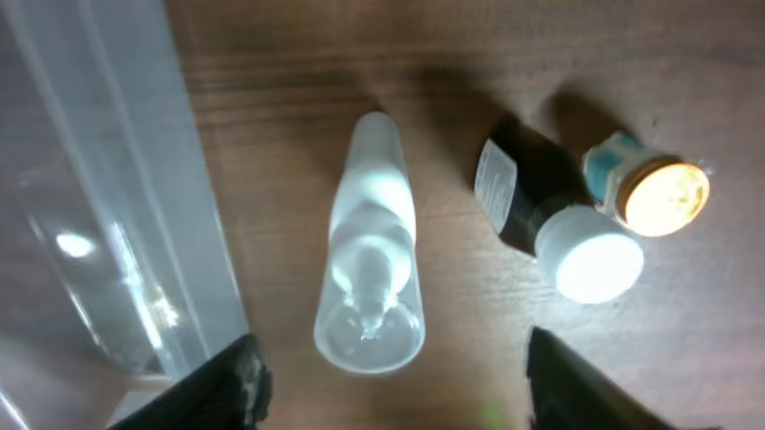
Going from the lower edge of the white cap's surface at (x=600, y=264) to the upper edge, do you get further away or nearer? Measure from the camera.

Nearer

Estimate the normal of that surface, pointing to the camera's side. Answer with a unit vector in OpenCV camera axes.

[0.02, 0.45, -0.89]

